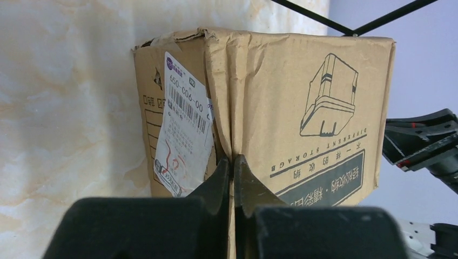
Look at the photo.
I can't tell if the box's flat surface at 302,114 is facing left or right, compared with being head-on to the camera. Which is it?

Right.

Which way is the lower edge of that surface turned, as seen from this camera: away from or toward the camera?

Away.

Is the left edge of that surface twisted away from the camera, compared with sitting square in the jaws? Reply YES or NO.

NO

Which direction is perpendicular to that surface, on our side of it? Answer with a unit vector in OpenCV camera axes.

(0.60, 0.20, -0.78)

